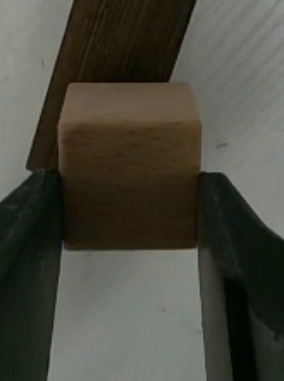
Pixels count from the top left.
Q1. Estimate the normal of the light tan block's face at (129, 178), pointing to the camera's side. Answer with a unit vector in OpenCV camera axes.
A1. [0.05, 0.32, -0.95]

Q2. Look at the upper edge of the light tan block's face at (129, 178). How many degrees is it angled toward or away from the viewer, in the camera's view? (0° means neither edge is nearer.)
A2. 17° toward.

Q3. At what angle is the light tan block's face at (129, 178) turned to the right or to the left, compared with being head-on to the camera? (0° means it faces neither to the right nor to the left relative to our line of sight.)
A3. 2° right.

